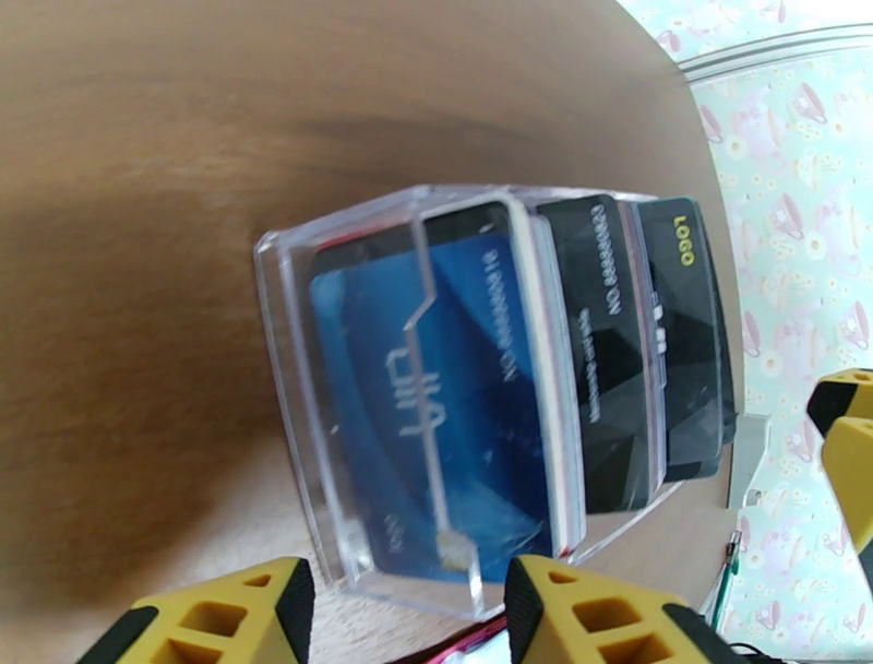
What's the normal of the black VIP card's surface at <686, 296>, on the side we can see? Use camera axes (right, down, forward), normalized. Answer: (-0.12, 0.04, -0.99)
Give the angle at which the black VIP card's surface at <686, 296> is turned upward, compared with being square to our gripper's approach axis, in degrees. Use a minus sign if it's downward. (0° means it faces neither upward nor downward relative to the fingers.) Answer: 23
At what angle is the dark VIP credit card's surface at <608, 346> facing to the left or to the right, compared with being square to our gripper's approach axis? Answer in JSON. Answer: {"direction": "left", "degrees": 7}
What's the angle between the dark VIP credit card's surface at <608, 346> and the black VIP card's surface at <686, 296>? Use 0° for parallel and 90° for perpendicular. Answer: 5 degrees
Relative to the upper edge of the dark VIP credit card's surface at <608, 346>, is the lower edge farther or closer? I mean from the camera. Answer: farther
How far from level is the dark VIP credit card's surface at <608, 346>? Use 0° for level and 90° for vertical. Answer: 46 degrees
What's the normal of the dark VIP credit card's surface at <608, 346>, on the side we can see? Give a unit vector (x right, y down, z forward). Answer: (-0.07, 0.11, -0.99)
